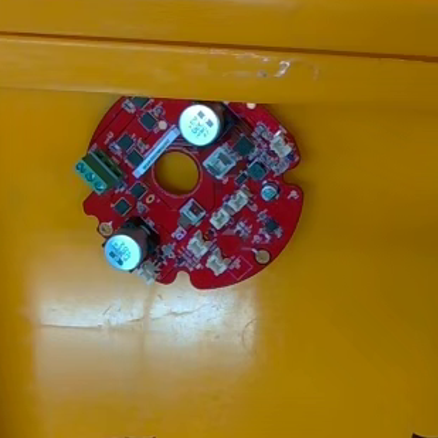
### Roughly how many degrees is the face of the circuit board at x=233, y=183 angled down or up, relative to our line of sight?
16 degrees down

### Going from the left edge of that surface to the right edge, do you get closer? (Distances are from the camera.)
Yes

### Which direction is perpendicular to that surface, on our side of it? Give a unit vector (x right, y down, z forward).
(-0.23, 0.33, -0.92)

